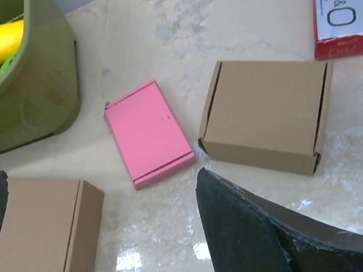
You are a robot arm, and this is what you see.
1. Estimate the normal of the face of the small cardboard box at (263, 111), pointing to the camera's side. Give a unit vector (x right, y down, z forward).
(-0.24, -0.38, -0.89)
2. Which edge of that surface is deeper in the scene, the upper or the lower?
The upper edge.
